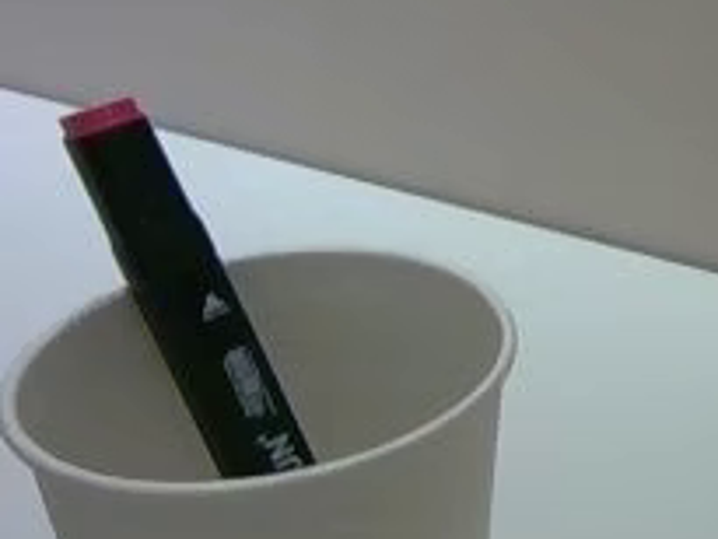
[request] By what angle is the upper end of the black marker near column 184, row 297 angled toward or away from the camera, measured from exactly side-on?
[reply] 3 degrees toward the camera.
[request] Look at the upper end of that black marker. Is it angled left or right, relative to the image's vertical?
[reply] Left.
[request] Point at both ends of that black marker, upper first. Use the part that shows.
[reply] column 90, row 109 and column 274, row 479
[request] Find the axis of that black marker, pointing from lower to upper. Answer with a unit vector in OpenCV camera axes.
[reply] x=-0.41, y=-0.91, z=-0.07
